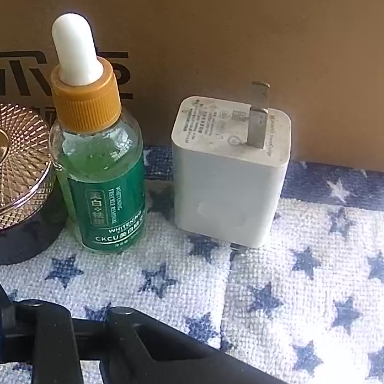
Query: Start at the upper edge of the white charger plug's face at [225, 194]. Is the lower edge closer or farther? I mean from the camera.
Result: Farther
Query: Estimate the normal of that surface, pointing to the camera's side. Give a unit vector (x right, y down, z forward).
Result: (-0.22, 0.76, -0.62)
